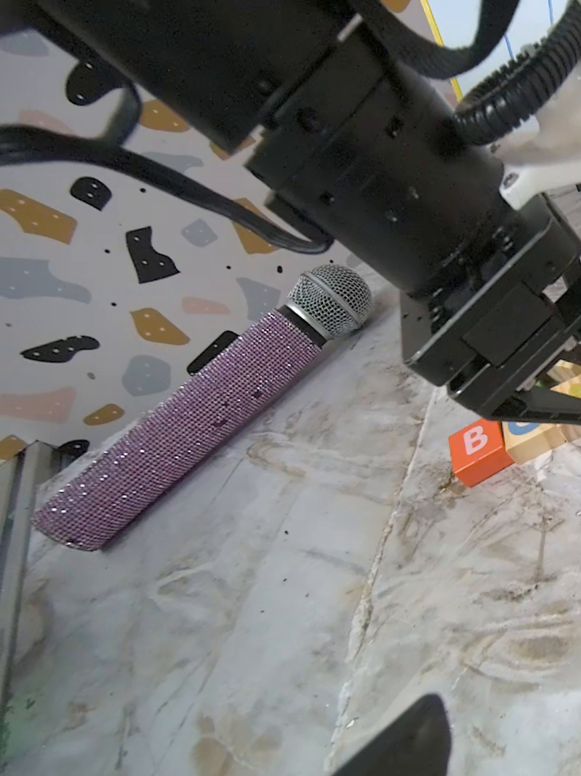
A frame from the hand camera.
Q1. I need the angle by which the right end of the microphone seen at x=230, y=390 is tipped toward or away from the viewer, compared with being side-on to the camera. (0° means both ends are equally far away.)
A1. 6 degrees toward

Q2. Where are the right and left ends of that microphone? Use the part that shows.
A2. x=357, y=274 and x=62, y=543

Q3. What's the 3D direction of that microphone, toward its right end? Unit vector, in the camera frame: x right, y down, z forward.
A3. (0.66, -0.75, -0.05)

